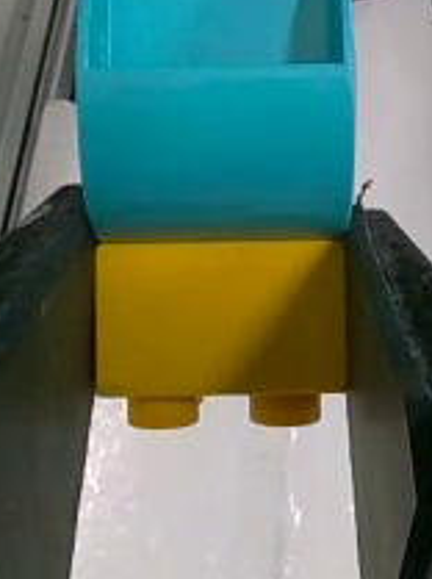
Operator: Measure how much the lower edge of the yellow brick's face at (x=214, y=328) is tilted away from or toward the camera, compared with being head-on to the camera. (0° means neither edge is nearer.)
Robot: 14 degrees away.
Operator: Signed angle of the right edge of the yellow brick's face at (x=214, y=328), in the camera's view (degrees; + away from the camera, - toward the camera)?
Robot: -1
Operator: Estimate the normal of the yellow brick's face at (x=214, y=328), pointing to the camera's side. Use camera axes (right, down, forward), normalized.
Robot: [-0.02, 0.20, -0.98]
